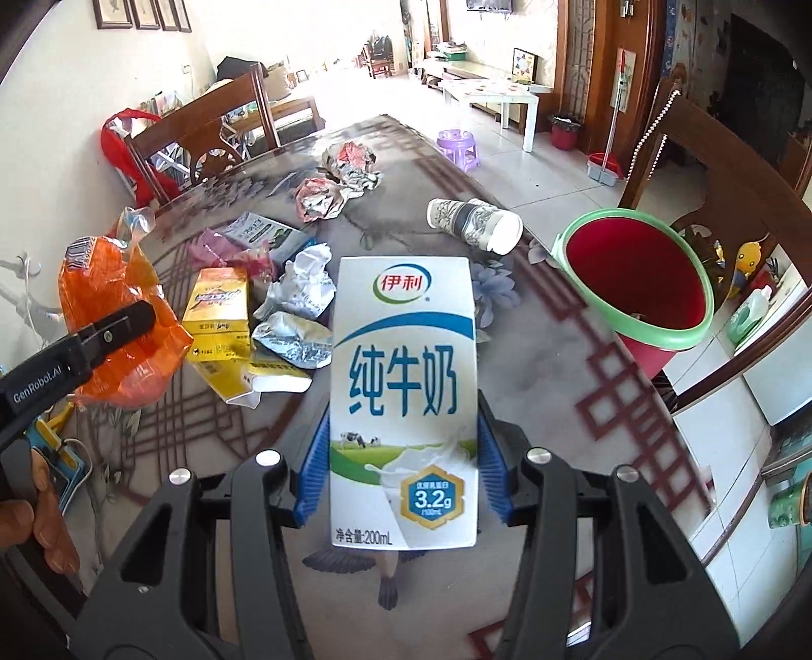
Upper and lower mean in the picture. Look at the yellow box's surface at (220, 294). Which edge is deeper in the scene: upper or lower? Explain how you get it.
Normal (right, down, forward): (0.17, -0.89, -0.43)
Result: Upper
